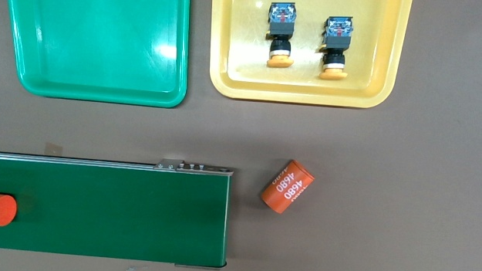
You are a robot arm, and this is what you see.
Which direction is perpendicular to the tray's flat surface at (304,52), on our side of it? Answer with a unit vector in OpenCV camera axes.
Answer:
x=-0.02, y=0.12, z=-0.99
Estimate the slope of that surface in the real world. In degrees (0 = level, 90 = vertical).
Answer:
0°
